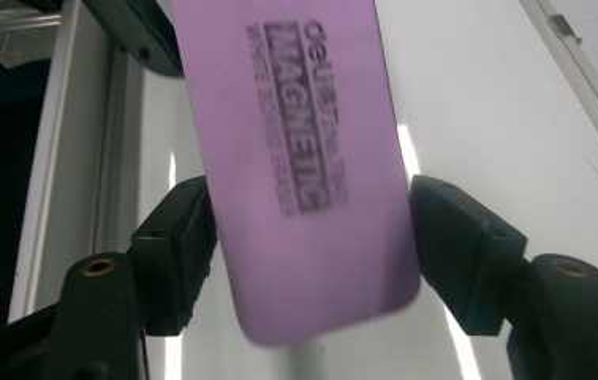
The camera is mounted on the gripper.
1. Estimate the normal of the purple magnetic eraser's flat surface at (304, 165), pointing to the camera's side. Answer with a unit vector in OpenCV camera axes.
[0.16, 0.04, -0.99]
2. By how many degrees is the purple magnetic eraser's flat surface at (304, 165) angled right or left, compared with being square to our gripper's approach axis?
right by 7 deg
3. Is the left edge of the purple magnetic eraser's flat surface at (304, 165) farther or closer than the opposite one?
closer
